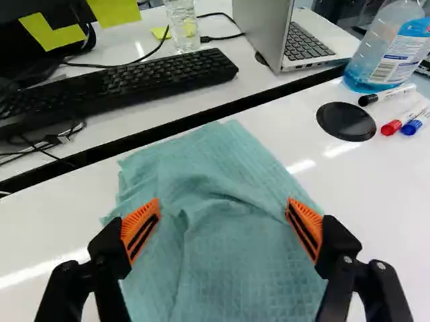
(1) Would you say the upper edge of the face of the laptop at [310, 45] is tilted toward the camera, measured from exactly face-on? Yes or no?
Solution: No
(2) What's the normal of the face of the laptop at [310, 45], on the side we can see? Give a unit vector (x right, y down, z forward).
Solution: (-0.05, -0.54, -0.84)
